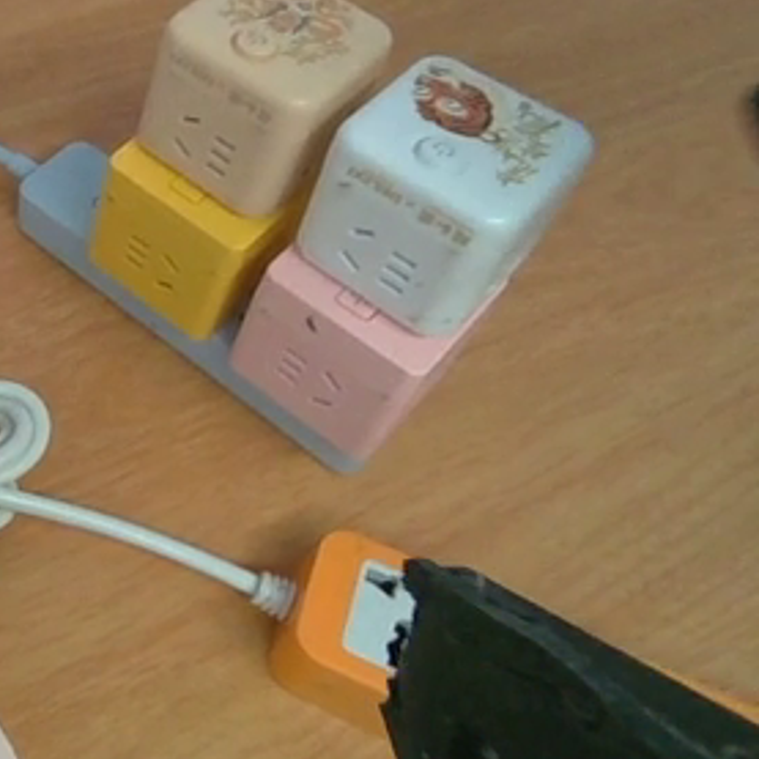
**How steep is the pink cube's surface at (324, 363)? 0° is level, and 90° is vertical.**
88 deg.

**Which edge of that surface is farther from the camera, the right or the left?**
Left.

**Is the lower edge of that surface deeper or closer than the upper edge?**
Deeper.

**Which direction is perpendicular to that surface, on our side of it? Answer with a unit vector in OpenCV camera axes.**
[-0.49, 0.64, -0.59]

